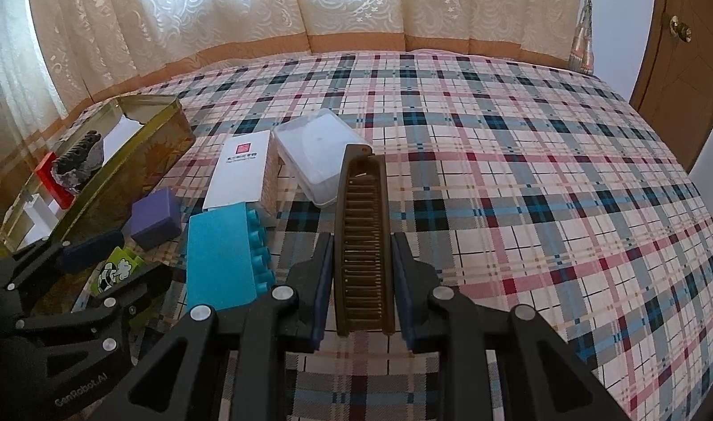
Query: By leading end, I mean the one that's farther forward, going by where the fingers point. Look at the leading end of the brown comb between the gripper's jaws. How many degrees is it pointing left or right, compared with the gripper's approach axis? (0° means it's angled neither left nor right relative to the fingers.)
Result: 0°
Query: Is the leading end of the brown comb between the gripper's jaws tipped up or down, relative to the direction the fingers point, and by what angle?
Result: 37° up
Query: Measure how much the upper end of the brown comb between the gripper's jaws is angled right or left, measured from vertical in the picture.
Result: 0°
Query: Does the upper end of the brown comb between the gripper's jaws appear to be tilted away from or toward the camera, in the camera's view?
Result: away
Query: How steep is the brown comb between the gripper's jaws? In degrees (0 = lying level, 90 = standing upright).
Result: 8°
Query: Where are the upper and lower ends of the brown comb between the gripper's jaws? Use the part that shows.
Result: (363,144) and (363,336)
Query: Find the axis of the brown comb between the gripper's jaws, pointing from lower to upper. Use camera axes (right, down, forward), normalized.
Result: [0.01, -0.87, 0.50]
